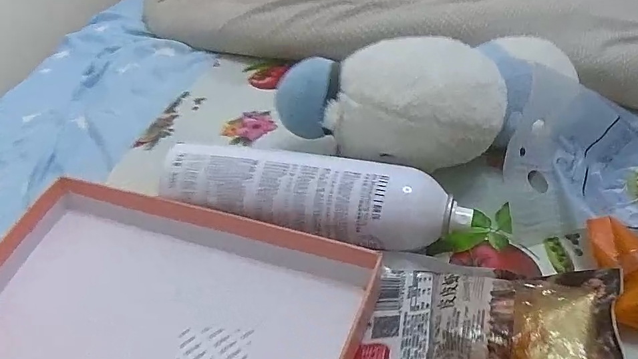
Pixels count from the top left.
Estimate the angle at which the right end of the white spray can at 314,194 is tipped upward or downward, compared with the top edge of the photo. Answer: down by 11 degrees
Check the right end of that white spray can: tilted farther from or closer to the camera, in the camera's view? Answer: closer
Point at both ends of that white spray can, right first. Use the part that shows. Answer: 469,226 and 161,168
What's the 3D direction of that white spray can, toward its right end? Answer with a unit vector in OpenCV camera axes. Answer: [0.95, 0.19, -0.26]
